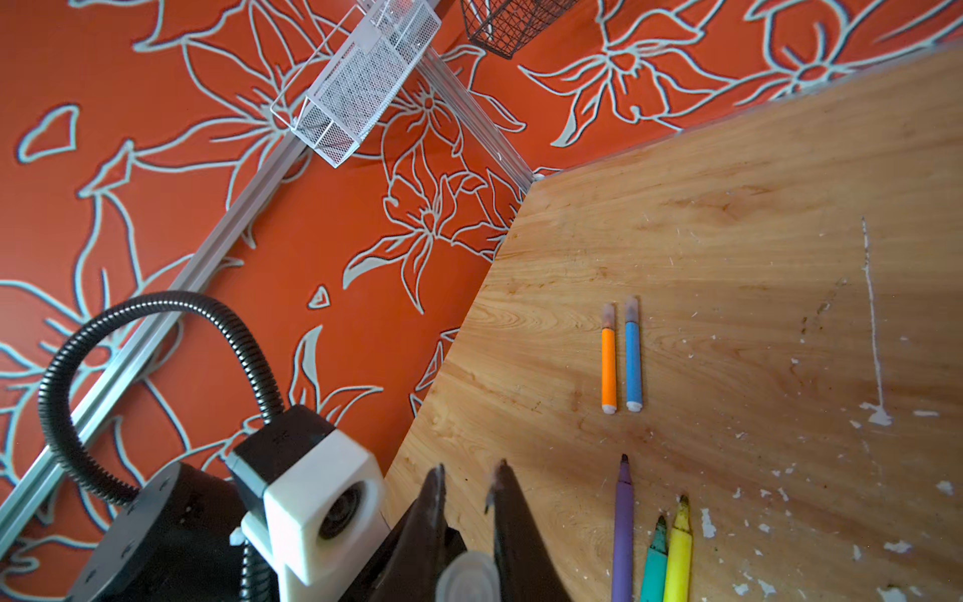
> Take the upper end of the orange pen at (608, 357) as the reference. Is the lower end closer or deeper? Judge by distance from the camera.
Closer
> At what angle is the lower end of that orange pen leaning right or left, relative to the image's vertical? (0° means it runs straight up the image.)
1° right
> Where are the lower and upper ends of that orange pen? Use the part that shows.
(609, 414) and (608, 303)
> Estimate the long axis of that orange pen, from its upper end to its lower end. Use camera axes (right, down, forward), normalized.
(-0.21, 0.80, -0.57)
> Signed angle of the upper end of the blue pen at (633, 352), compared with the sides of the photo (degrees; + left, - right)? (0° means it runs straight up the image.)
2
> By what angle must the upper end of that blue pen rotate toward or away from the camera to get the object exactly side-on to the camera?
Turn it 29° toward the camera
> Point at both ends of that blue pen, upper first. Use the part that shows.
(631, 296) and (635, 411)
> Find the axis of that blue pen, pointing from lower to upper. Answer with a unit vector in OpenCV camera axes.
(0.22, -0.81, 0.55)
